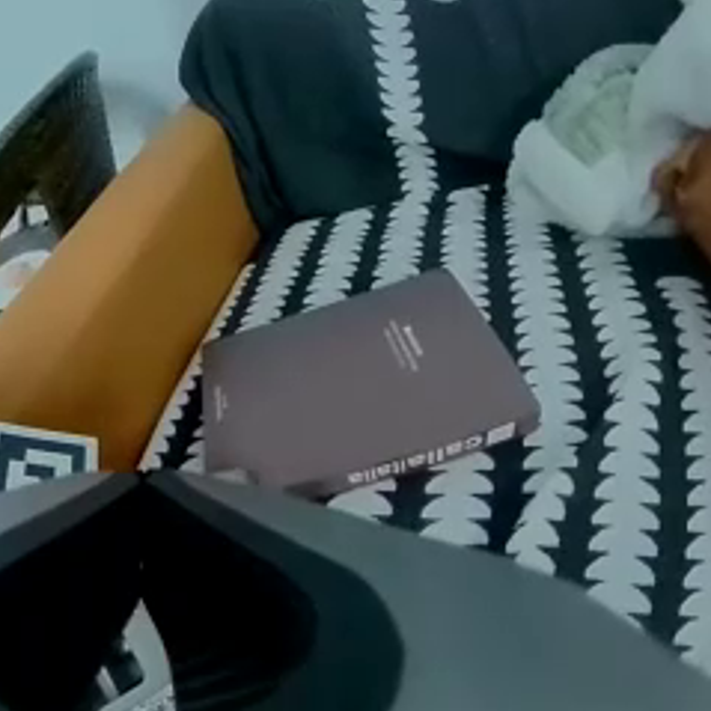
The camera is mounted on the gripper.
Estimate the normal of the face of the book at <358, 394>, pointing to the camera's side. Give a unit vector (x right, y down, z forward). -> x=-0.12, y=-0.59, z=-0.80
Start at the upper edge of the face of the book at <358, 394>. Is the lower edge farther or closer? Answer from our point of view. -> closer
